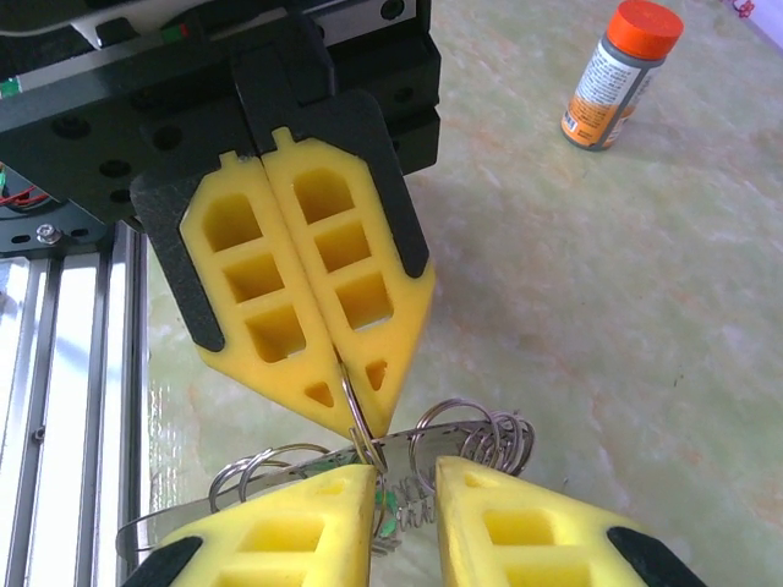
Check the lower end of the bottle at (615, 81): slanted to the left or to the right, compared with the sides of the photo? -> To the left.
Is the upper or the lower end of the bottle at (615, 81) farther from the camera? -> The lower end.
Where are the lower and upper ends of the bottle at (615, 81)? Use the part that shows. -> (578, 146) and (658, 5)
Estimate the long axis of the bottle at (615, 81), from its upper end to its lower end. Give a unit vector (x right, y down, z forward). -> (-0.12, 0.53, 0.84)
